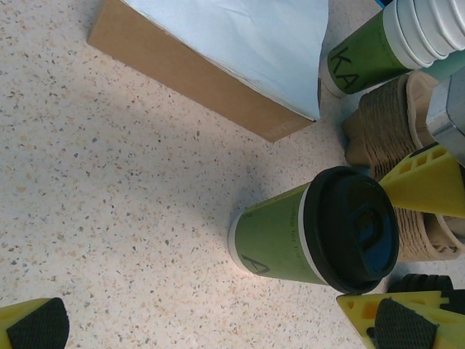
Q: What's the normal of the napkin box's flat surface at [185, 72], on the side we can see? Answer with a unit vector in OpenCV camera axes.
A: [-0.16, 0.91, -0.37]
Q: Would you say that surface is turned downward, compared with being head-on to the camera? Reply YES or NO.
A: YES
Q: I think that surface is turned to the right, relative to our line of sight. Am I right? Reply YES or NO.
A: NO
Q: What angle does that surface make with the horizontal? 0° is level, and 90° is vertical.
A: 88 degrees
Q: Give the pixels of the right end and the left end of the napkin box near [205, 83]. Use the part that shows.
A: [301, 140] and [94, 19]
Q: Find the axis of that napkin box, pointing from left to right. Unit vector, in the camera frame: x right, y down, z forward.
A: [0.78, 0.35, 0.51]
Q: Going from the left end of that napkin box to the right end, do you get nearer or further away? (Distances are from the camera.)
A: Further away
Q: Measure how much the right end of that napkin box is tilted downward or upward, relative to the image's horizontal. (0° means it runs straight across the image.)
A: Downward by 30 degrees
